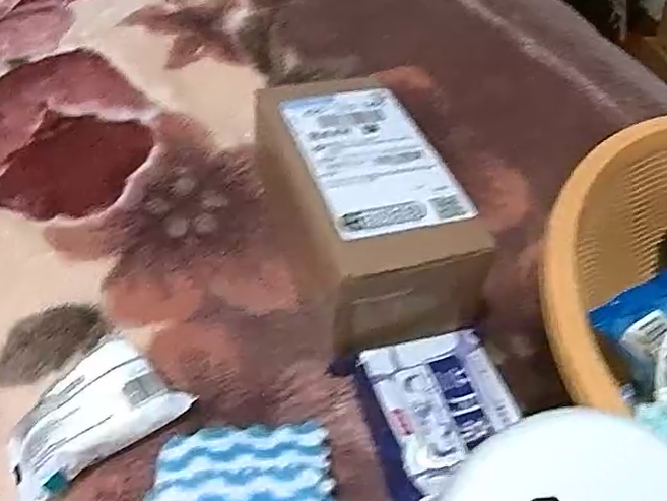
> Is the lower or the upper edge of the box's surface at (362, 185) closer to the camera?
the lower edge
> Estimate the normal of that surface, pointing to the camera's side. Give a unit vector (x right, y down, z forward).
x=0.05, y=-0.69, z=-0.73
